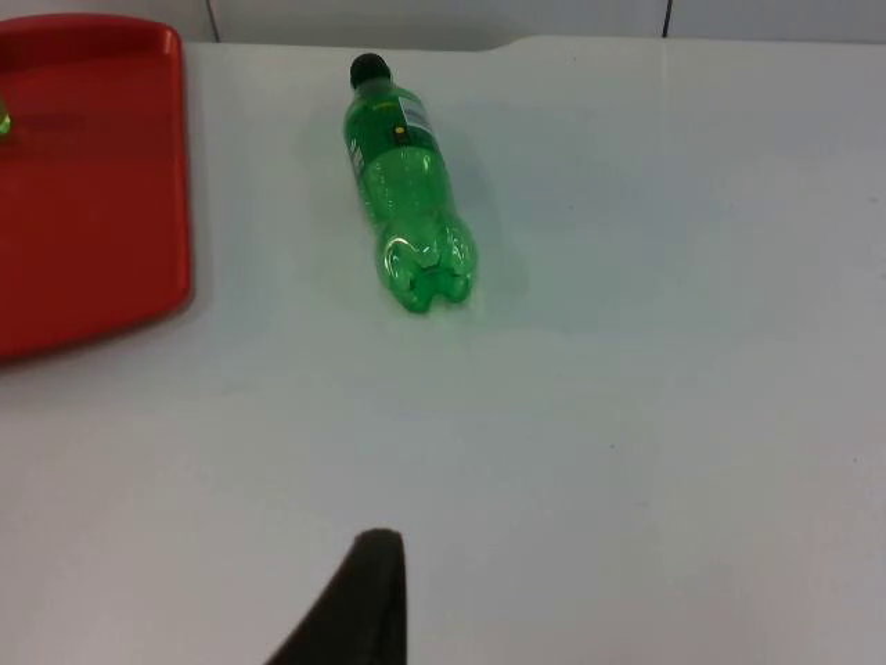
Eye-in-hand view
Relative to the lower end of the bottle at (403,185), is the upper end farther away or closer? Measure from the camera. Farther away
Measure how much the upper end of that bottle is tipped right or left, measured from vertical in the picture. 16 deg left
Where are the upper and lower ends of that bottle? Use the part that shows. (365,53) and (438,307)
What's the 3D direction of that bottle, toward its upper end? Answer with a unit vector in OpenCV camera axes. x=-0.22, y=-0.79, z=0.57
